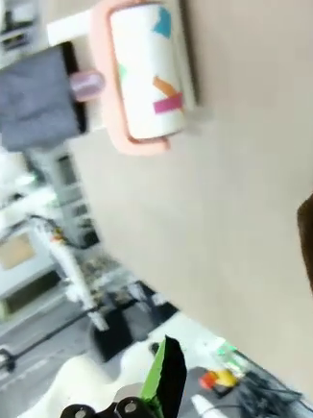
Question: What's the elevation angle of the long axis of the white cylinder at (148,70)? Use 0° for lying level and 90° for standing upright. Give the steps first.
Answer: Ends: lower (159,136); upper (139,4)
Axis, upper to lower (right, down, forward): (0.23, 0.90, 0.36)
Up: (-0.83, 0.42, -0.38)
Result: 3°

